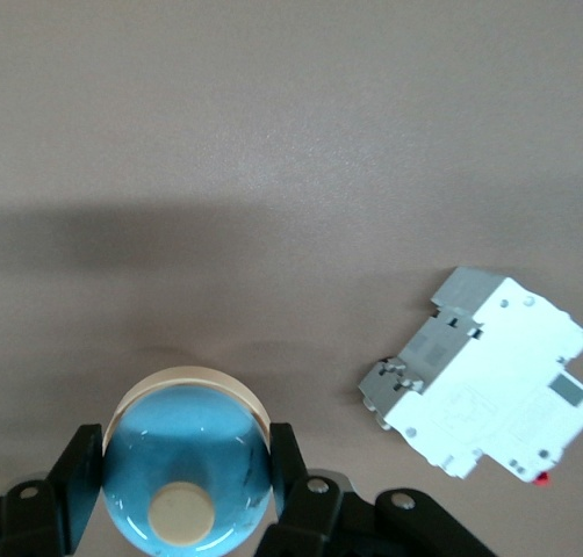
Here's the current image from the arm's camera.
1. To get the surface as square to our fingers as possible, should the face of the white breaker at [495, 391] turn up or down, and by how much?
turn it 3° up
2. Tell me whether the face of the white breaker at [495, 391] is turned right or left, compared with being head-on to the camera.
right
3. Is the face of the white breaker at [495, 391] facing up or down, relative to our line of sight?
down
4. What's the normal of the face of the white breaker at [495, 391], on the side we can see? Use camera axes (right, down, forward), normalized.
[0.16, 0.17, -0.97]
